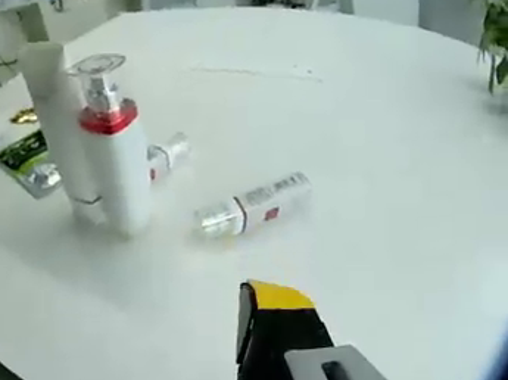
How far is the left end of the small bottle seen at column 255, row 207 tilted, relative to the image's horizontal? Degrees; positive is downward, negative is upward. 23
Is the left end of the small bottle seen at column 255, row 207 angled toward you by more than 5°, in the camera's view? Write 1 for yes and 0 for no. 1
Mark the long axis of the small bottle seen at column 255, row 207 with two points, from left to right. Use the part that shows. column 198, row 230 and column 309, row 182
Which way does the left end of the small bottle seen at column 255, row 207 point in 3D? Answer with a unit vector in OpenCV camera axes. (-0.85, 0.31, -0.41)
